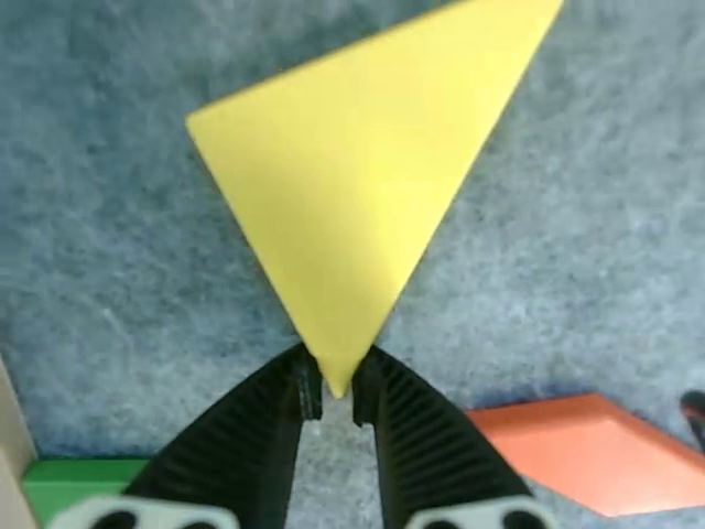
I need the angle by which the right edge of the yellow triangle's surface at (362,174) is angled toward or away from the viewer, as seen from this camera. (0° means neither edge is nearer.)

Toward by 2 degrees.

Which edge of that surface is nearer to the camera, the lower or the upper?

Upper.

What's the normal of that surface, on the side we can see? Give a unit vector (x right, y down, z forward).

x=-0.05, y=0.43, z=-0.90

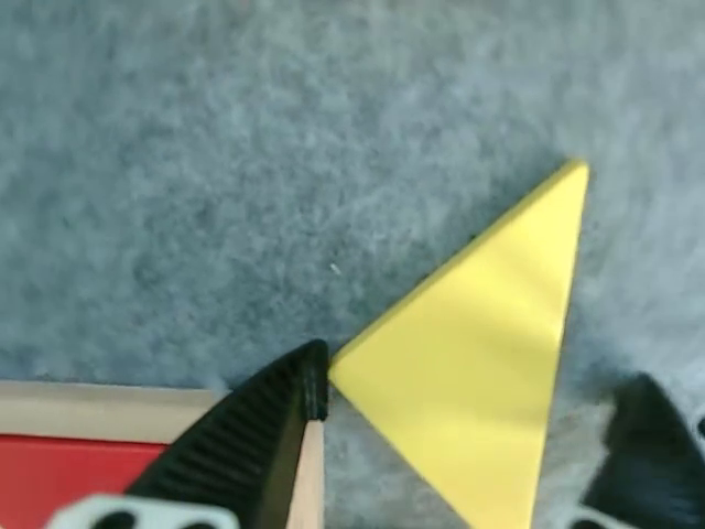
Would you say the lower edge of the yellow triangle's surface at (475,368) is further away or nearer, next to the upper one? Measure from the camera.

Further away.

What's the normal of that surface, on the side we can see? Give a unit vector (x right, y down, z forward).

x=-0.13, y=0.30, z=-0.95

